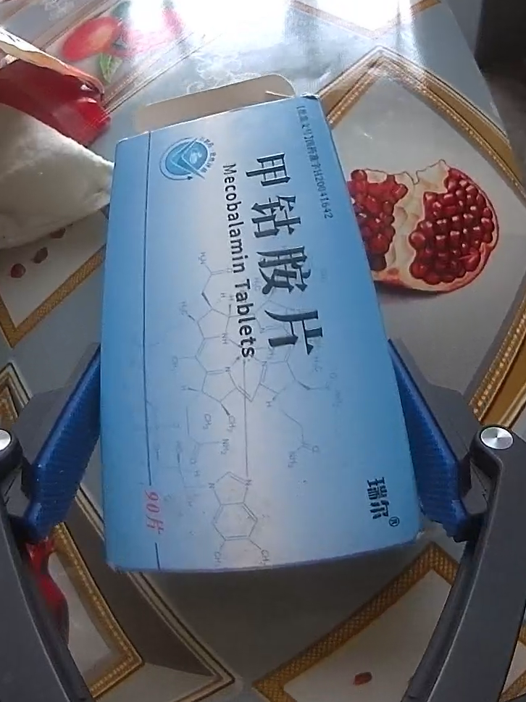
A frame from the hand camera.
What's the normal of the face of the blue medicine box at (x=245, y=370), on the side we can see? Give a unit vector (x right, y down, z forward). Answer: (-0.17, -0.27, -0.95)
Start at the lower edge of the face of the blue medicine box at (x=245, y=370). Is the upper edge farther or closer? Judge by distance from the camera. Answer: farther
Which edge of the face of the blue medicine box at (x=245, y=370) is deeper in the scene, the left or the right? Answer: left
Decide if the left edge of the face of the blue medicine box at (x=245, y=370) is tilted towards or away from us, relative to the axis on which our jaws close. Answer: away
